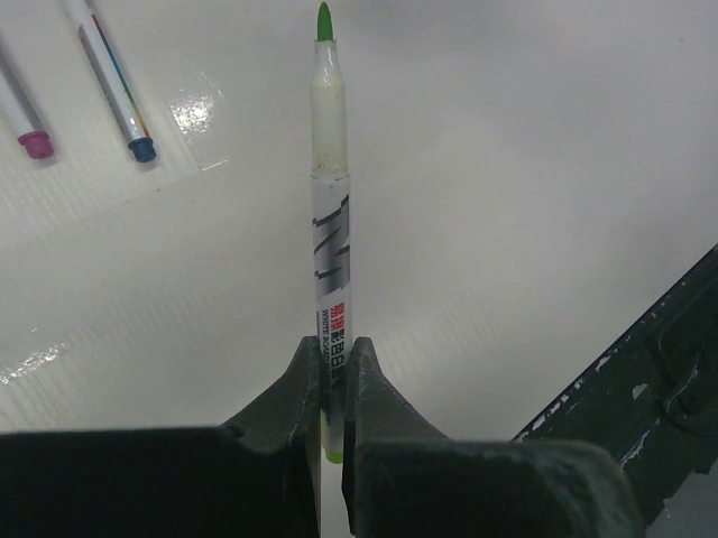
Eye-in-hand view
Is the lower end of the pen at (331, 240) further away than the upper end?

Yes

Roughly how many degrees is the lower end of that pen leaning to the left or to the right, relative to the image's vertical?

1 degree to the right

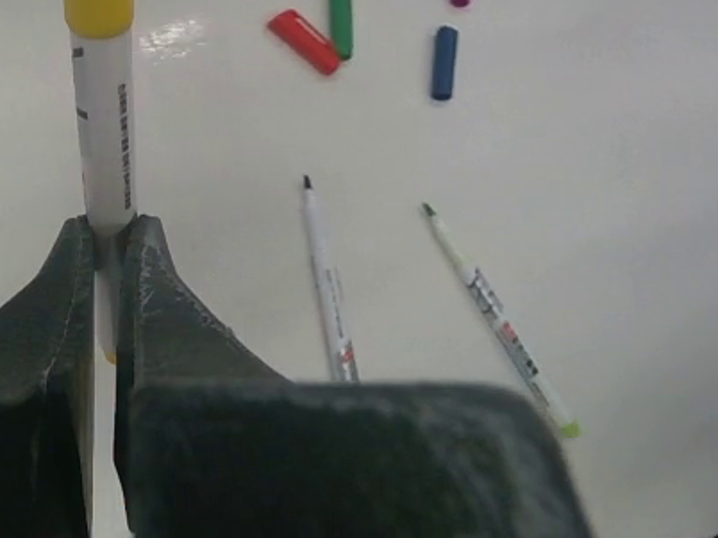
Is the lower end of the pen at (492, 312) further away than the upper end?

Yes

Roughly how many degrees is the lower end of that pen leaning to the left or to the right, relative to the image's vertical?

33 degrees to the right

